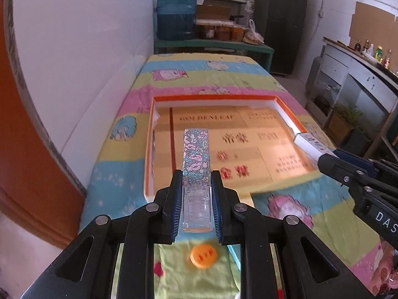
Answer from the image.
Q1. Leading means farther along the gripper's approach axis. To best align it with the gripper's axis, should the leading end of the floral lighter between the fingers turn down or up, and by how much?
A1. Turn it down by 38 deg.

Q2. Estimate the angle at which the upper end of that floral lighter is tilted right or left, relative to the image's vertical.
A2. 0 deg.

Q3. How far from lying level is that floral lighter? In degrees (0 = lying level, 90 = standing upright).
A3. 12 deg.

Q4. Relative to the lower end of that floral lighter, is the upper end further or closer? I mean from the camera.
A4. Further.

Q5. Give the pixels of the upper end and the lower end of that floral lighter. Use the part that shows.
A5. <197, 128> and <196, 232>

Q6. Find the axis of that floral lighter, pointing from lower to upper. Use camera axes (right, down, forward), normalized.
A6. (-0.01, -0.86, 0.51)

